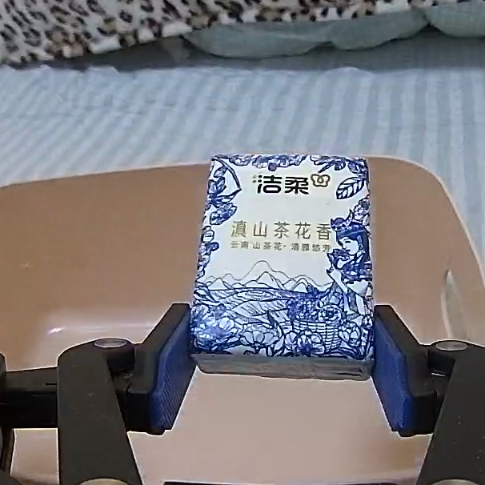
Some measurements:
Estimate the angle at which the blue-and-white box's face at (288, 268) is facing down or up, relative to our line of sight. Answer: 30° up
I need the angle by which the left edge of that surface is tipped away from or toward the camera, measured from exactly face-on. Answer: 4° away from the camera
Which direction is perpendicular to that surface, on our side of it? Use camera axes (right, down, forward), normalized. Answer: x=-0.12, y=-0.53, z=-0.84
